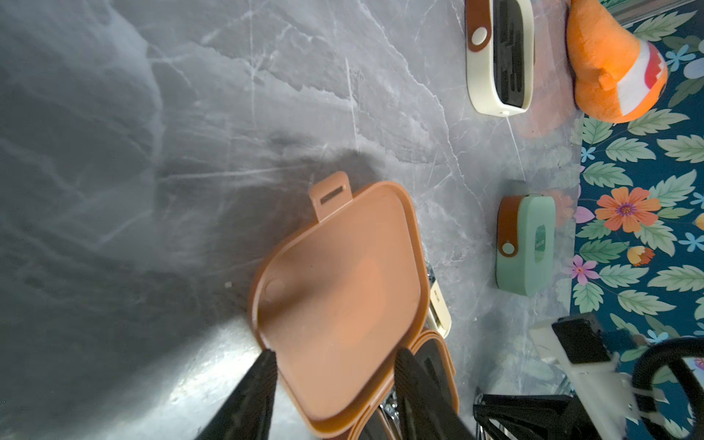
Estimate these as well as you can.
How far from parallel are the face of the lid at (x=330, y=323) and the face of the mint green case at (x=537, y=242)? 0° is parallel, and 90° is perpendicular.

3 degrees.

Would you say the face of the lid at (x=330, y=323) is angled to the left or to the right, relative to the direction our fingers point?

To the right.

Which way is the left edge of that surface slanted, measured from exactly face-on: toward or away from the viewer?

Toward the viewer.

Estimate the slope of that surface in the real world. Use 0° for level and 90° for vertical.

4 degrees.

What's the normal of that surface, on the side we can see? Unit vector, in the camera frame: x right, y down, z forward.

[0.62, -0.01, -0.78]

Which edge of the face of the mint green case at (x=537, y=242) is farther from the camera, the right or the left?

The right edge.

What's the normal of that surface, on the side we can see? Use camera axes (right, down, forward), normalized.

[0.62, 0.05, -0.79]

